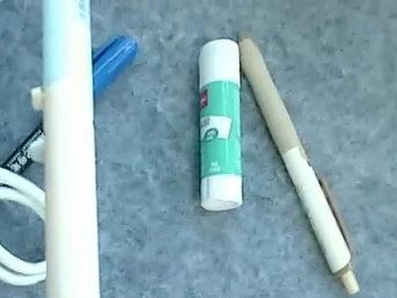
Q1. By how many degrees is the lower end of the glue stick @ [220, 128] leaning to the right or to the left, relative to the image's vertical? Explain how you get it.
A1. Ends: lower [222, 210]; upper [217, 39]
Result: 2° to the right

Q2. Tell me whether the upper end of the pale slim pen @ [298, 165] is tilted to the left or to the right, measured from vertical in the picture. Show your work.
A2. Ends: upper [240, 35]; lower [356, 292]
Result: to the left

